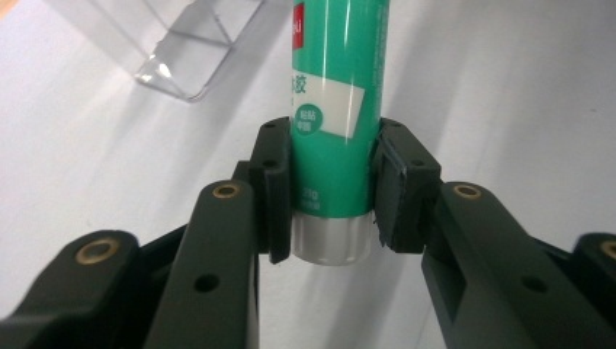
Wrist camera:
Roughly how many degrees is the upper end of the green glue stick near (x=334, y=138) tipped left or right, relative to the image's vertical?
right by 4°
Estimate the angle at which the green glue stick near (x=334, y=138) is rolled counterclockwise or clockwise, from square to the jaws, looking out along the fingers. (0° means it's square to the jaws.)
clockwise by 3°
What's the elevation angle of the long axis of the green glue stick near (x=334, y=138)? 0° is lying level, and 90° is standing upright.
31°
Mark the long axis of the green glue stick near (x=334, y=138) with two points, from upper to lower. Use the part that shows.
(x=343, y=0) and (x=326, y=264)
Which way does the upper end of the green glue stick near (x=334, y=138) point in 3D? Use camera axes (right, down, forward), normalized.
(0.05, -0.98, -0.18)
